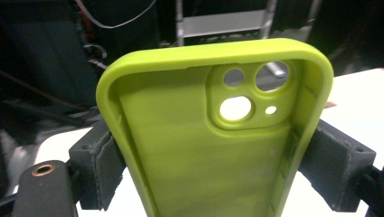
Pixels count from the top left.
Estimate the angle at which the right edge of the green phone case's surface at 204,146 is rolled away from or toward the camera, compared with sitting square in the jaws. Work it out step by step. Normal (right, down, forward): x=0.03, y=0.51, z=-0.86
Line between the fingertips: x=1.00, y=0.00, z=0.00
Result: 2° away from the camera
